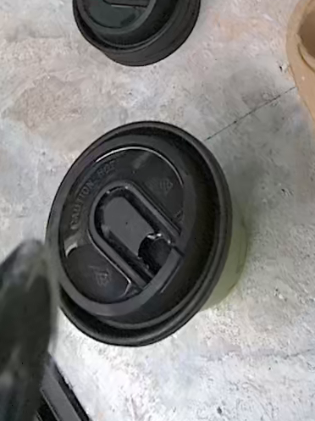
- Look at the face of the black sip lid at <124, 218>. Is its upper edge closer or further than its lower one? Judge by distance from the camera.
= Further.
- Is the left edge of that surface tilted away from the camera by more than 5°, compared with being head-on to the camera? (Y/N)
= Y
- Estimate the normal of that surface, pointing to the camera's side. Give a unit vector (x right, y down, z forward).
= x=-0.37, y=-0.16, z=-0.92
